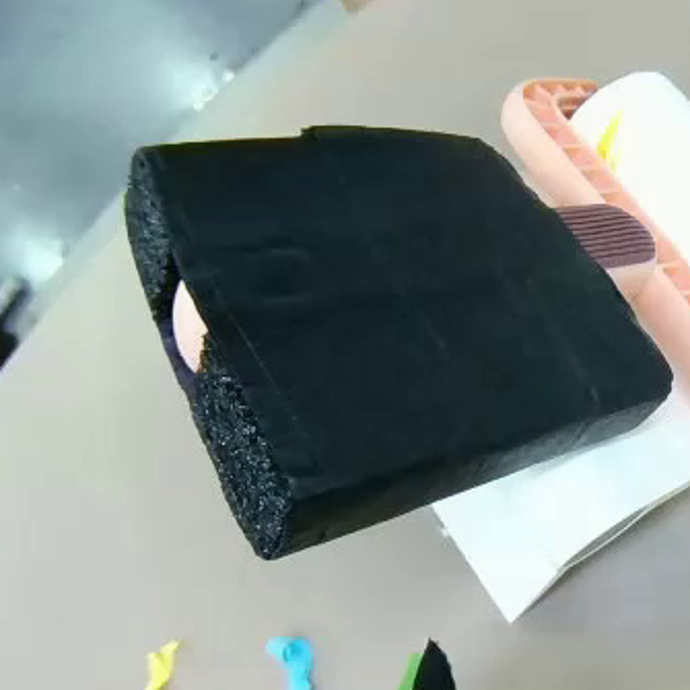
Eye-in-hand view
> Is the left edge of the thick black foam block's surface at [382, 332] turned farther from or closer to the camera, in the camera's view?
Closer
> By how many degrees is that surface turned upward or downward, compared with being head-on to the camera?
39° up
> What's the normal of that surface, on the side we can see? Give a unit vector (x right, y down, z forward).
[0.28, -0.59, -0.76]
